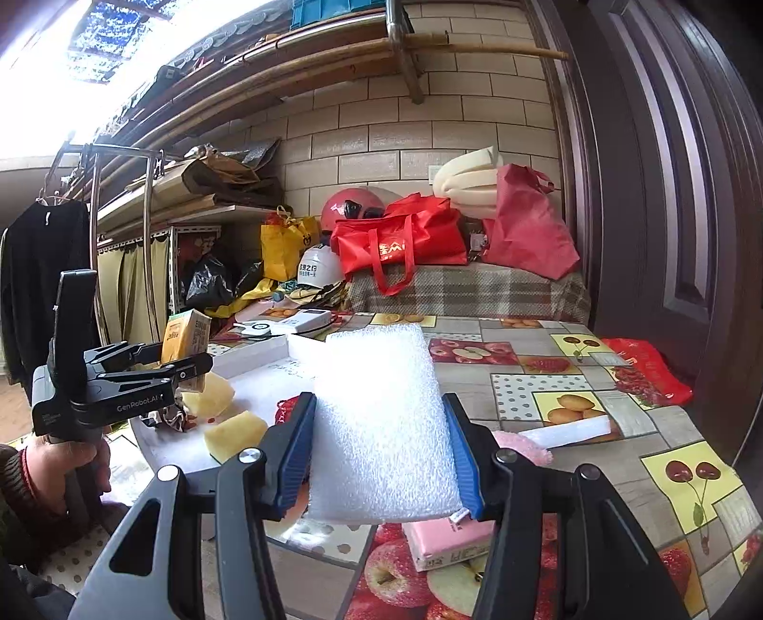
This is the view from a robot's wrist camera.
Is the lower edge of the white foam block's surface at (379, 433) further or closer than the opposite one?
closer
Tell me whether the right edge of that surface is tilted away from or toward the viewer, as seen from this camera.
toward the viewer
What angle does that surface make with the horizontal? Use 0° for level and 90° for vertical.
31°
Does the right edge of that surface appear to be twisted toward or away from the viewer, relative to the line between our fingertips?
toward the viewer
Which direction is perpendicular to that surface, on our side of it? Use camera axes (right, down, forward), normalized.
(-0.14, -0.70, -0.70)
